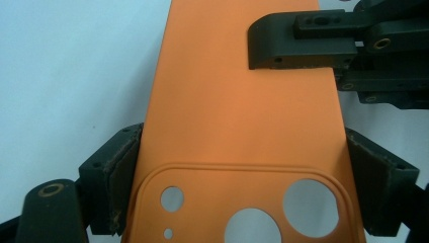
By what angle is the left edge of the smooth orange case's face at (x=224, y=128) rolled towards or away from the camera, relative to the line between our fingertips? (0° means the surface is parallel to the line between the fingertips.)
1 deg away from the camera.
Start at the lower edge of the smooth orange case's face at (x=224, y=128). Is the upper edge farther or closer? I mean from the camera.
Farther.
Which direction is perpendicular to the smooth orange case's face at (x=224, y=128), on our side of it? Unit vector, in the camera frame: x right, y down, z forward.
(-0.02, -0.32, -0.95)
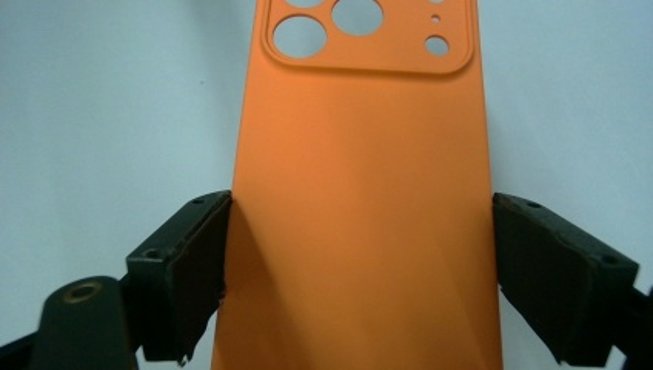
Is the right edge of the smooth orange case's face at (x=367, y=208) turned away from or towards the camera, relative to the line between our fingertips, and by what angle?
0 deg.
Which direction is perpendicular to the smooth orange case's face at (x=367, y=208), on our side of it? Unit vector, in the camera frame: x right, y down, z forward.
(0.01, -0.21, -0.98)
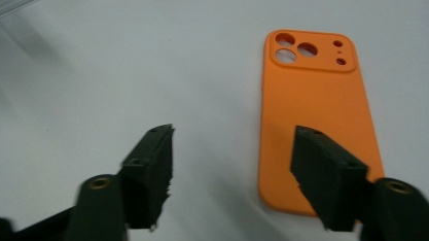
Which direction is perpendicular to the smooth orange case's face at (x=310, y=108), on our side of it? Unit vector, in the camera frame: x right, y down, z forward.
(-0.02, -0.49, -0.87)
